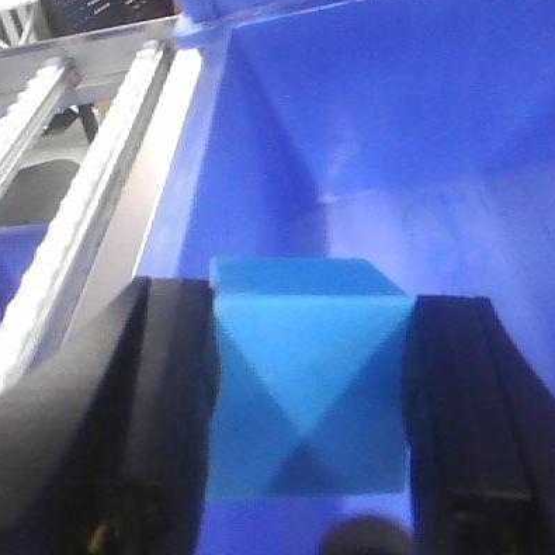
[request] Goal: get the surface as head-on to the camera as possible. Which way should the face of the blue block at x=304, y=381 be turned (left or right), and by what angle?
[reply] Turn it left by 3 degrees
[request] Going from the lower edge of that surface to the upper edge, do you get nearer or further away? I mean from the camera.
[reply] Nearer
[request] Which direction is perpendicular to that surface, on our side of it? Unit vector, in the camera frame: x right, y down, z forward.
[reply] [0.01, 0.36, -0.93]
